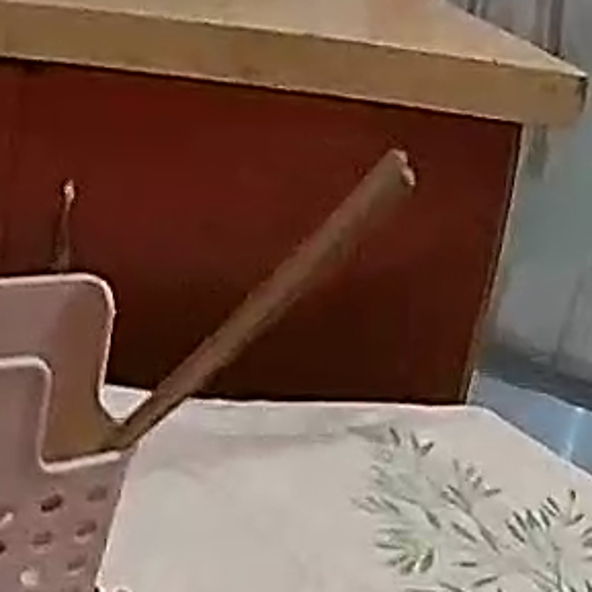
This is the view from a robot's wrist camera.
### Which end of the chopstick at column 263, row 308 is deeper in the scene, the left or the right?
left

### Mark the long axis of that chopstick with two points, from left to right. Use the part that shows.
column 109, row 448 and column 409, row 159

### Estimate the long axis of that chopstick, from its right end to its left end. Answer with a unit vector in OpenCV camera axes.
x=-0.72, y=0.64, z=0.27

